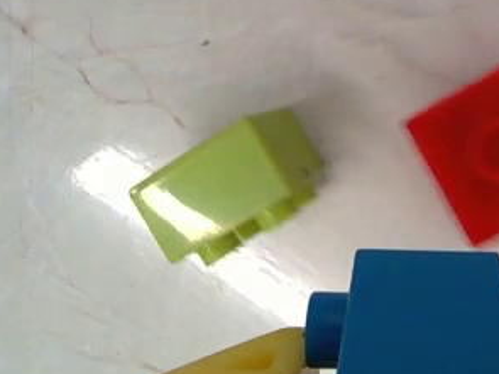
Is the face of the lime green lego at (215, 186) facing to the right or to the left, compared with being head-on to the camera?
To the left.
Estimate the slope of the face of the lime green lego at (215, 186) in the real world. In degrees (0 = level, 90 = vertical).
1 degree.
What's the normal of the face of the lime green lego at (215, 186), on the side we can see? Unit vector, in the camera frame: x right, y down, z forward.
x=-0.34, y=0.16, z=-0.93
